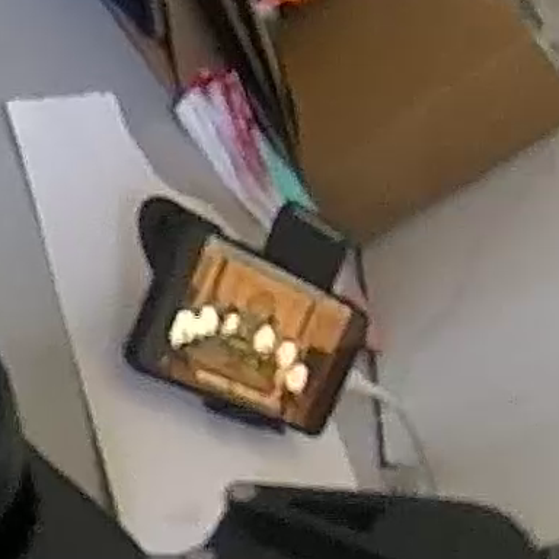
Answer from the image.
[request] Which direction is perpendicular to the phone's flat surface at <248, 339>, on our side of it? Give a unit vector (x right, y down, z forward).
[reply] (0.64, 0.34, -0.69)
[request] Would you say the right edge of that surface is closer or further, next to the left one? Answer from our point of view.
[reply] Further.
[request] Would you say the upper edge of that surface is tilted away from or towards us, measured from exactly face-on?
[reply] Towards us.
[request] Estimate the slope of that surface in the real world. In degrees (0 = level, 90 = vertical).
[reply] 51°.
